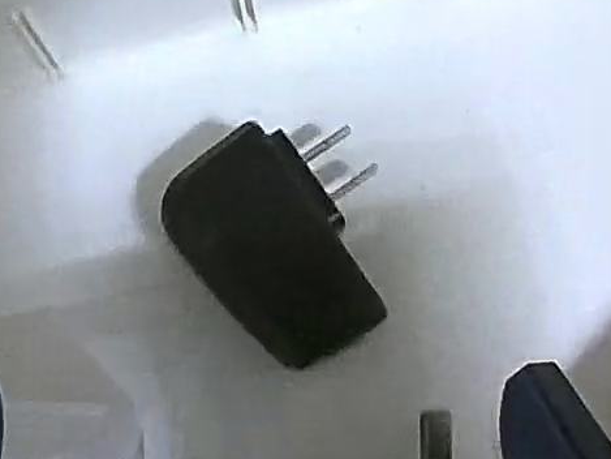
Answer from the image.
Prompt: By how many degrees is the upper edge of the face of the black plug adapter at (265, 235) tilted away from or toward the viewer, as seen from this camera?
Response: Away by 4°.

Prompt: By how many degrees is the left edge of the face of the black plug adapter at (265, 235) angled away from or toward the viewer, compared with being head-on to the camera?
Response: Away by 7°.

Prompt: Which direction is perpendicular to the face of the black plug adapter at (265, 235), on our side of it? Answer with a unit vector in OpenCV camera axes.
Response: x=-0.07, y=-0.08, z=-0.99

